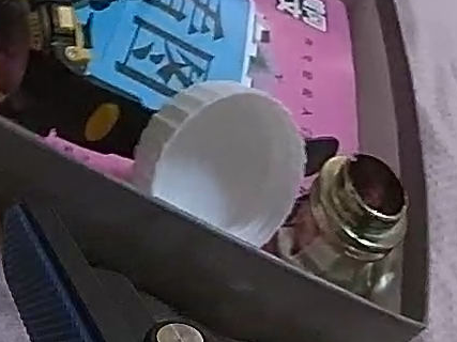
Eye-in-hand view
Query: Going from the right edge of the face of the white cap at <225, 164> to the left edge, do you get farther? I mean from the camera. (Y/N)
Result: N
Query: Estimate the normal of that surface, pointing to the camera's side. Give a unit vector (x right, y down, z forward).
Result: (0.50, 0.30, -0.82)
